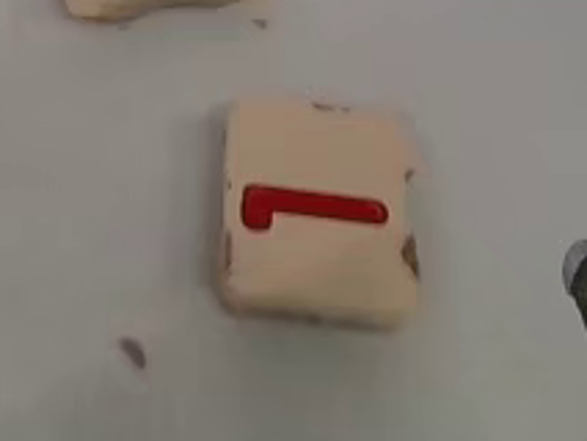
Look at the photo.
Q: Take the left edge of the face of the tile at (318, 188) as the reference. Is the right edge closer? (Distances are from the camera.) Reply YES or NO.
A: NO
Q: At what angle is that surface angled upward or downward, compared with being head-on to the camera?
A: upward by 35°
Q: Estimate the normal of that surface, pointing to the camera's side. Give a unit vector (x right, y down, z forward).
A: x=0.20, y=-0.54, z=-0.82
